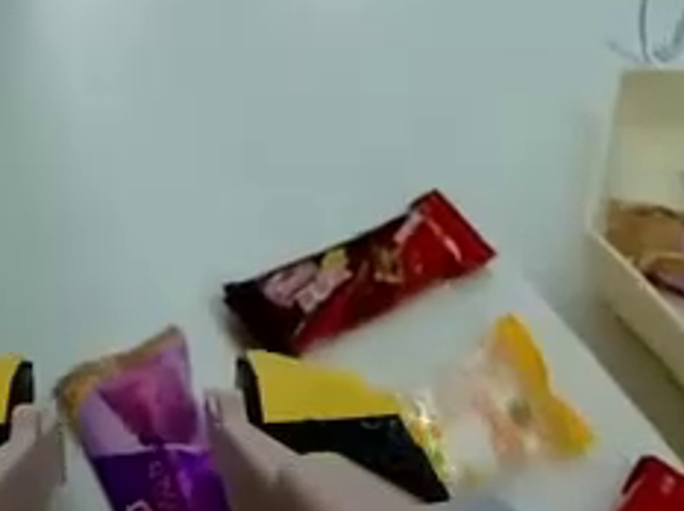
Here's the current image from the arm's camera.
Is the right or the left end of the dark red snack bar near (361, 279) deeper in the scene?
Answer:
The right end
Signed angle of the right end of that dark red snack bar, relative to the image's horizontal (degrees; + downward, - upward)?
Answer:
-25
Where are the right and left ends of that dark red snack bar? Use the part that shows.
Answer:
(480, 218) and (238, 332)
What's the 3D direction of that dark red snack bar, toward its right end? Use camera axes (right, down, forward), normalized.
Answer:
x=0.82, y=-0.34, z=0.46
